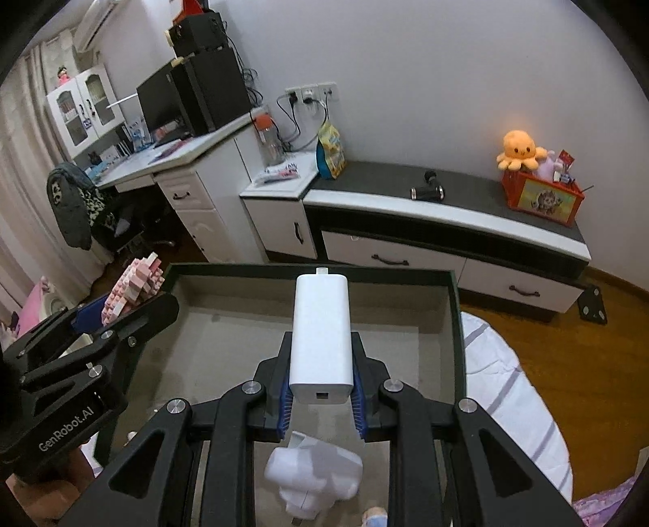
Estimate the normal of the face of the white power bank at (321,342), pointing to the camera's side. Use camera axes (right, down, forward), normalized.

x=-0.03, y=-0.71, z=-0.71

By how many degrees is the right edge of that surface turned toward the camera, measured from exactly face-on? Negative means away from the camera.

3

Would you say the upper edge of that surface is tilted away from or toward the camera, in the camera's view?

away

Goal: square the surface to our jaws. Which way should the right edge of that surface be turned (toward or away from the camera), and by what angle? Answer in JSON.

{"turn": "away", "degrees": 3}

